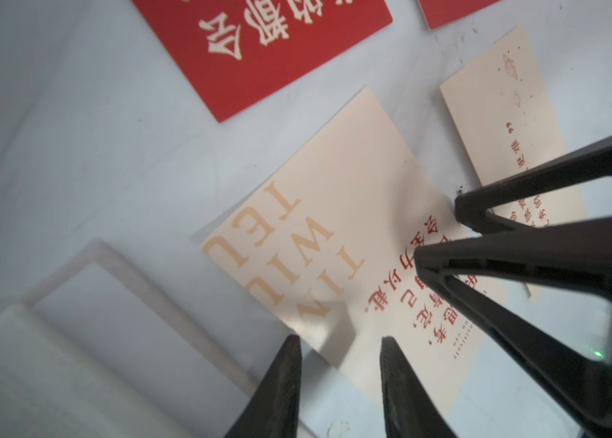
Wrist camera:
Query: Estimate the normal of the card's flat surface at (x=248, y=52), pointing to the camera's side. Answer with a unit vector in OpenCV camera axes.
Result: x=0.26, y=0.02, z=-0.97
